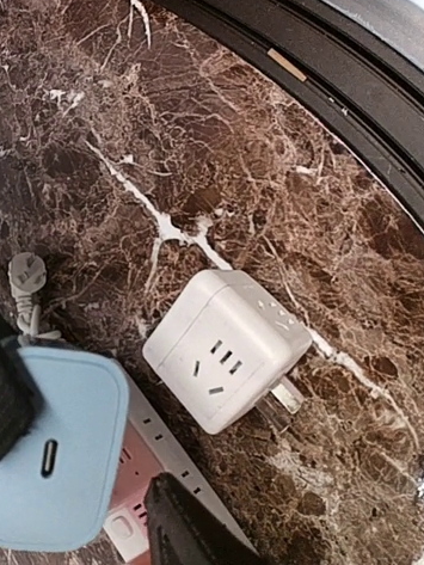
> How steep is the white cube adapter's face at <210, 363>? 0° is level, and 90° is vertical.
1°.
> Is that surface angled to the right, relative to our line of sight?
No.
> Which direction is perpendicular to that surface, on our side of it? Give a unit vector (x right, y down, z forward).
x=-0.43, y=0.02, z=-0.90
